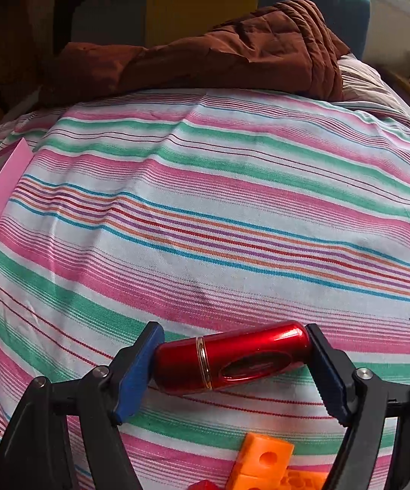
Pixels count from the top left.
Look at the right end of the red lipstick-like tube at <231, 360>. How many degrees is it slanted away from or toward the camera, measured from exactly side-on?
2 degrees away.
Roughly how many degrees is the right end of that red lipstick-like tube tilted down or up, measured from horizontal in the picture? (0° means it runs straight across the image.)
13 degrees up.
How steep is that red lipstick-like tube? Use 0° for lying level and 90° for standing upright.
2 degrees.
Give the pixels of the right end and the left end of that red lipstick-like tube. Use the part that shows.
<309, 337> and <152, 374>
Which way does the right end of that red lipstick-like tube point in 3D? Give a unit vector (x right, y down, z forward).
x=0.98, y=-0.20, z=0.03
